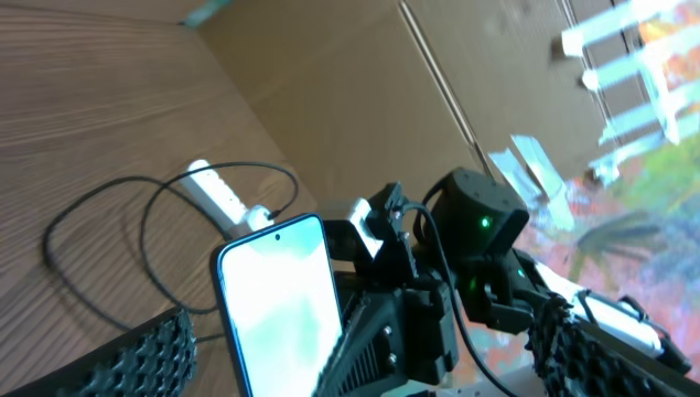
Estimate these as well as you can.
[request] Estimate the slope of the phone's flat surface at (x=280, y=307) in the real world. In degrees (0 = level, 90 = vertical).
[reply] 31°.
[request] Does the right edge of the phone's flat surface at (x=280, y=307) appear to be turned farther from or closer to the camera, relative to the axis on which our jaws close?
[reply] Farther.
